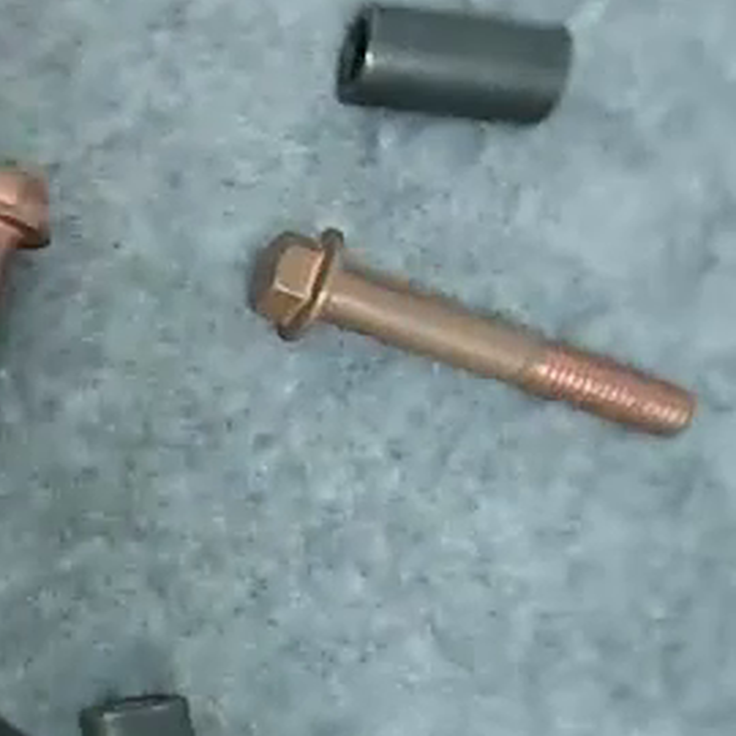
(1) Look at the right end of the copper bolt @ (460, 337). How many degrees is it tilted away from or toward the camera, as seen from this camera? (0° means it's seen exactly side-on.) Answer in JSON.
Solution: {"direction": "away", "degrees": 24}
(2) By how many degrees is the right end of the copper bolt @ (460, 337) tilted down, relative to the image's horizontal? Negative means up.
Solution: 19
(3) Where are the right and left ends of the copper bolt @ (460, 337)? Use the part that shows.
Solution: (690, 419) and (257, 266)
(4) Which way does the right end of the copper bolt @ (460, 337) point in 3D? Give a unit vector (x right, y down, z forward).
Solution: x=0.87, y=0.34, z=0.34
